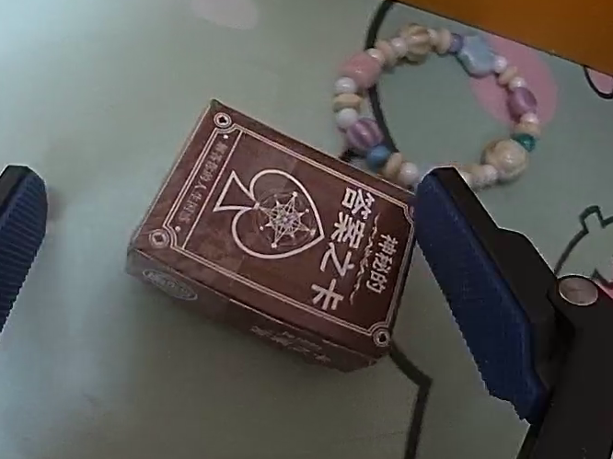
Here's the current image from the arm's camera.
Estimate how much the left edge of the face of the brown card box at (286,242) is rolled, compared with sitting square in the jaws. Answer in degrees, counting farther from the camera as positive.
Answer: -10
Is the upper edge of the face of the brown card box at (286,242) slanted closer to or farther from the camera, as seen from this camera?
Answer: Farther from the camera.
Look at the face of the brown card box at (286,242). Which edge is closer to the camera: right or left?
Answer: The left edge.
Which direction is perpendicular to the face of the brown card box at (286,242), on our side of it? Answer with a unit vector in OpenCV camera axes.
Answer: (0.31, -0.26, -0.92)
